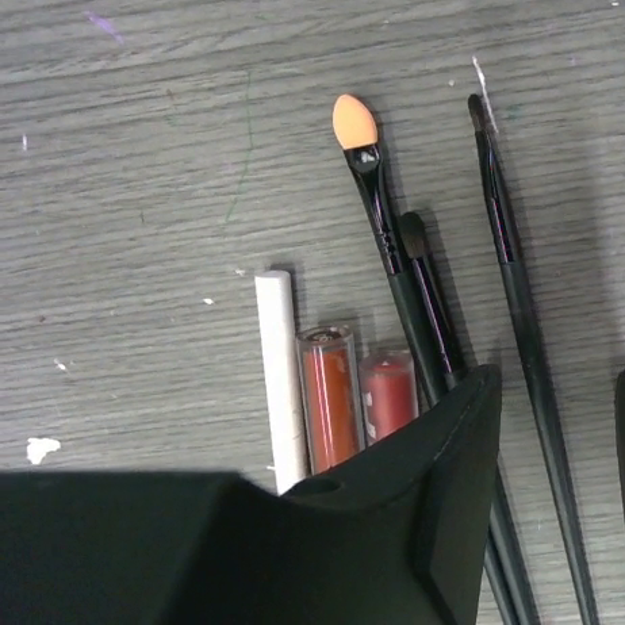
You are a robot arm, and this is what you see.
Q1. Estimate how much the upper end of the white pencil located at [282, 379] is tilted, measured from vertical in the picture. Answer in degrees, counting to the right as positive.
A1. -6

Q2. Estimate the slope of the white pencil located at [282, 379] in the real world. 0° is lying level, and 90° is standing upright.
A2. 0 degrees.

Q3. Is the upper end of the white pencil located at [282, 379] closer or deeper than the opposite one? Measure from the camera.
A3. Closer.

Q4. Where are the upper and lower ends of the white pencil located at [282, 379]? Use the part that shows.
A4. [271, 270] and [293, 490]

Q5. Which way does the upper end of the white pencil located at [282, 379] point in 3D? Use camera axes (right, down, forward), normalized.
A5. [-0.07, -0.95, -0.32]

